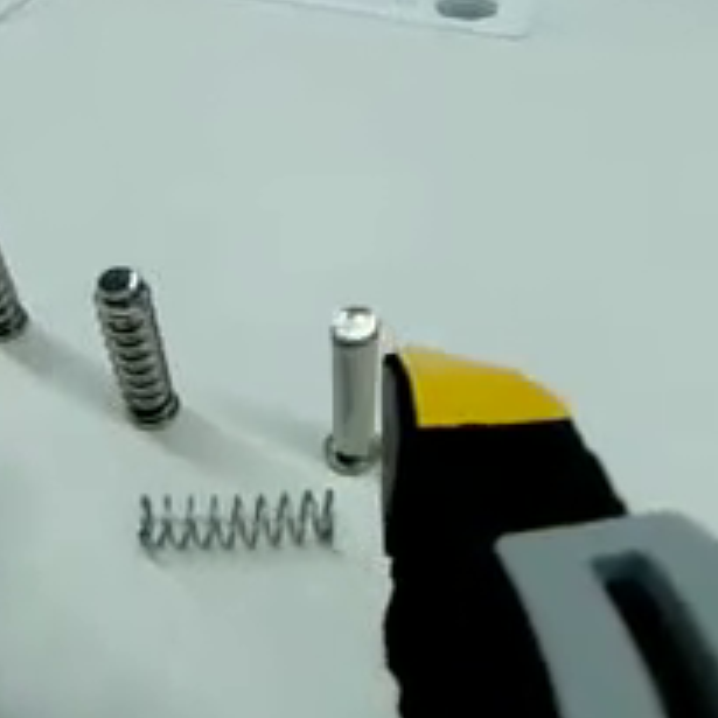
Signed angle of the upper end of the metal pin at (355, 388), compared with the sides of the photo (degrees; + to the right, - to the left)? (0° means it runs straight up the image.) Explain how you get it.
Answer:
Ends: upper (353, 306); lower (354, 470)
Result: 0
